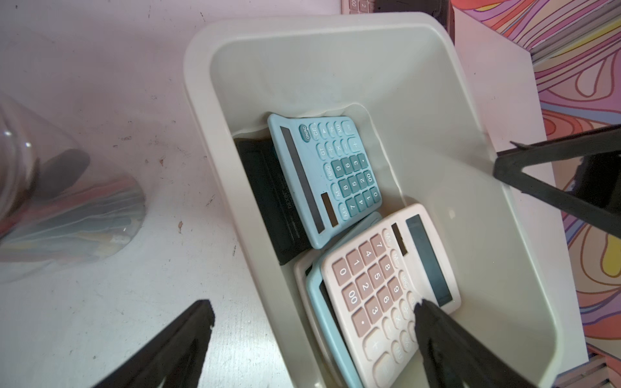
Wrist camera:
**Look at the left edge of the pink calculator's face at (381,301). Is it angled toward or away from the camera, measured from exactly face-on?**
Toward.

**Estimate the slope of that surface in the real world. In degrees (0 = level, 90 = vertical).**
6°.

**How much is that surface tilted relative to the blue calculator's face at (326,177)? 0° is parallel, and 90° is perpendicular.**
10°.

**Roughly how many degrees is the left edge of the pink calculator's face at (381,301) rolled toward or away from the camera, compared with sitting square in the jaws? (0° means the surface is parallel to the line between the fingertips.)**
28° toward.

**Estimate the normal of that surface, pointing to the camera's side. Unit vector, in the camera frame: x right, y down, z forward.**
x=0.46, y=-0.22, z=-0.86

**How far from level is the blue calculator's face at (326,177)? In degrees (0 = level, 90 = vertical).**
15°.

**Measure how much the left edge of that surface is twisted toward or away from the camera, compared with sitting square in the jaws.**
37° toward.

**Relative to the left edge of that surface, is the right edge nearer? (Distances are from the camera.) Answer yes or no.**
No.

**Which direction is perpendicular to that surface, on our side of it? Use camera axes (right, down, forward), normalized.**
x=0.60, y=-0.21, z=-0.77

